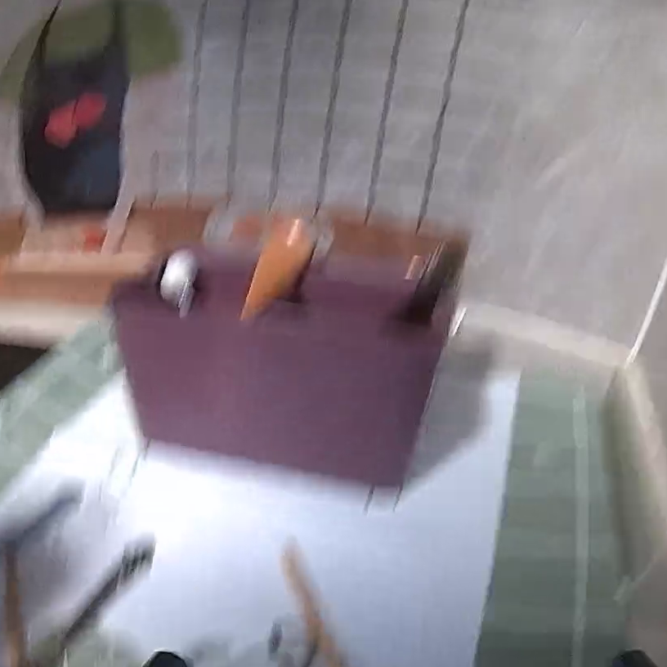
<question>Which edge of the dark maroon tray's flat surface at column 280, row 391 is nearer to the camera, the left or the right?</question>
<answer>The right edge.</answer>
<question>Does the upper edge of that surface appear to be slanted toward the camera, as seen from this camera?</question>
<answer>Yes.</answer>
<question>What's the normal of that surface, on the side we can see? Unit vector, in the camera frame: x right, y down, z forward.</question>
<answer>[-0.26, 0.44, -0.86]</answer>
